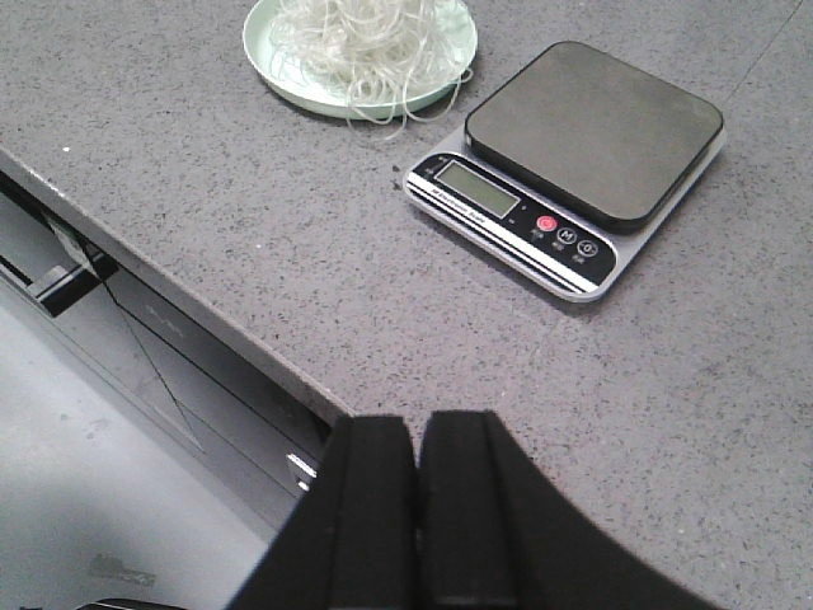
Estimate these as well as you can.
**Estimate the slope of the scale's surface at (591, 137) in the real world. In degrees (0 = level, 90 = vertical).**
1°.

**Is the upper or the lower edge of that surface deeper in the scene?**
The upper edge.

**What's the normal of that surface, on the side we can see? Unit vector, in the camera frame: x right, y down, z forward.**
x=0.05, y=-0.55, z=-0.84

